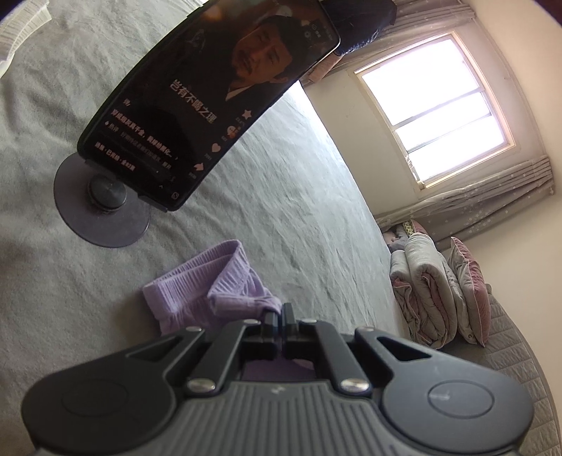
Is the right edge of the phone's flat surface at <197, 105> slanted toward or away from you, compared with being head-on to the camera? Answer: away from me
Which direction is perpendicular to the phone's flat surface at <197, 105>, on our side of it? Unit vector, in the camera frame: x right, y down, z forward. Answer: [0.55, 0.51, -0.66]
